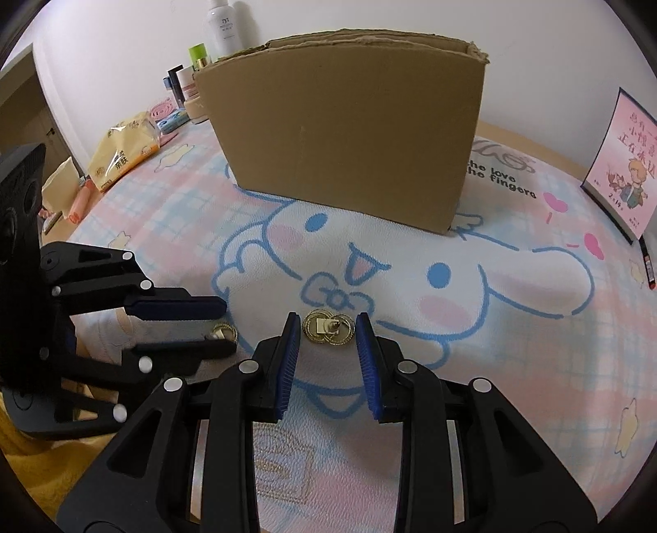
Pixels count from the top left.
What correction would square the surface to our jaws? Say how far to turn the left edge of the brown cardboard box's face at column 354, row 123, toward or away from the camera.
Turn it toward the camera by 24°.
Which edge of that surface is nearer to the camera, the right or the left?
Right.
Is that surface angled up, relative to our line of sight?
No.
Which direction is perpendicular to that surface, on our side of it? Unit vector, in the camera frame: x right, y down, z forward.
(-0.40, 0.80, -0.44)
